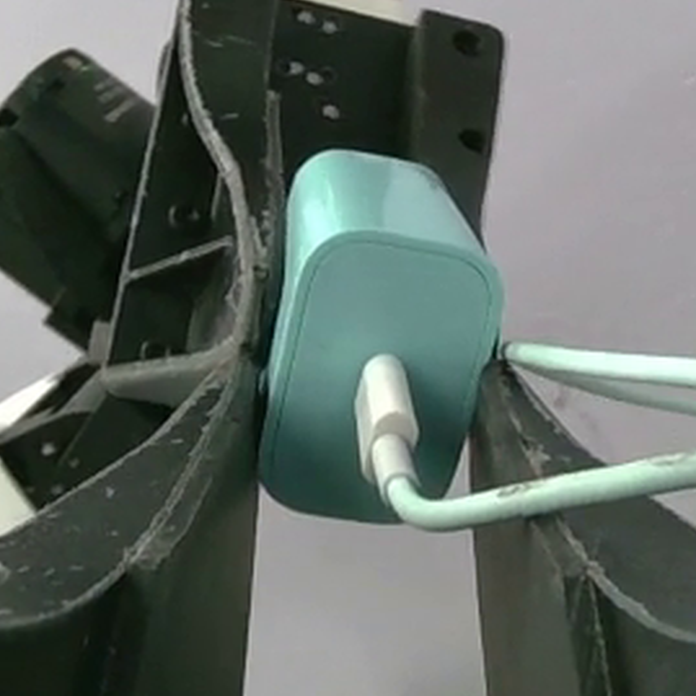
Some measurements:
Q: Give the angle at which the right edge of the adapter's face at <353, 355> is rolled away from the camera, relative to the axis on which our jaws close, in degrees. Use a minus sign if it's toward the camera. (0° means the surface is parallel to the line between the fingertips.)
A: 4
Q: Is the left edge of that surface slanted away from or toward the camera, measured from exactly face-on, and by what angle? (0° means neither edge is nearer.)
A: 2° toward
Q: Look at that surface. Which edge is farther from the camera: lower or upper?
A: lower
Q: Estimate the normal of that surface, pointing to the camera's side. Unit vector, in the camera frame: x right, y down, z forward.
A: x=0.03, y=0.38, z=-0.92
